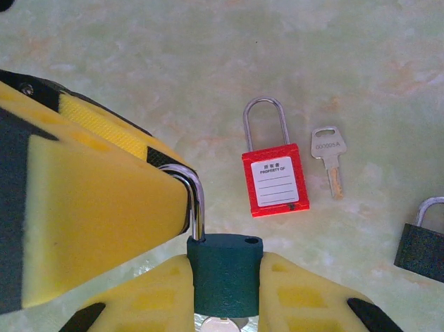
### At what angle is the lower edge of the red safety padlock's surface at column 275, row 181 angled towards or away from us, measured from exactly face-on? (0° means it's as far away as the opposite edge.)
towards by 3°

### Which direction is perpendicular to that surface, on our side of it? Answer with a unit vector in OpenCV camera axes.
x=-0.25, y=-0.11, z=-0.96

